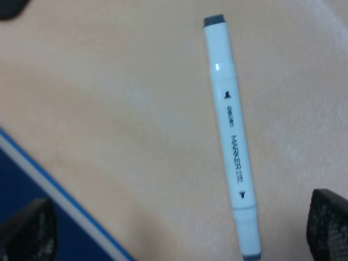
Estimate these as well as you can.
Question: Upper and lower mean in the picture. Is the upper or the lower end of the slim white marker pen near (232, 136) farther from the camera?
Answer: the lower end

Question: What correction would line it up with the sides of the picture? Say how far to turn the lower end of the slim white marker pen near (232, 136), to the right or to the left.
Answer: turn it to the left by 10 degrees

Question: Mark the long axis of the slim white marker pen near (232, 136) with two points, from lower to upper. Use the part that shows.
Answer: (253, 260) and (212, 16)

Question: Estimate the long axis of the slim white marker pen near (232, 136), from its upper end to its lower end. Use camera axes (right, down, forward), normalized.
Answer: [0.19, 0.97, 0.13]

